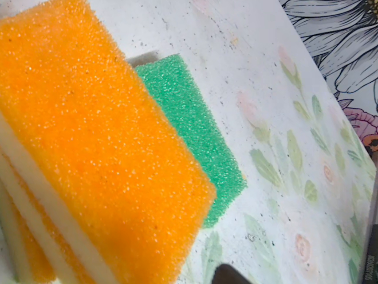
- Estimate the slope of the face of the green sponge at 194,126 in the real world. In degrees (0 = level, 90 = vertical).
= 2 degrees
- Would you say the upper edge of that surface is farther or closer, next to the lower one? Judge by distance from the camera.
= farther
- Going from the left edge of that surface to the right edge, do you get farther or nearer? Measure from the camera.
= farther
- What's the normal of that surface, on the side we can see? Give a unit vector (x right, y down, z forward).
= (0.76, -0.29, -0.58)
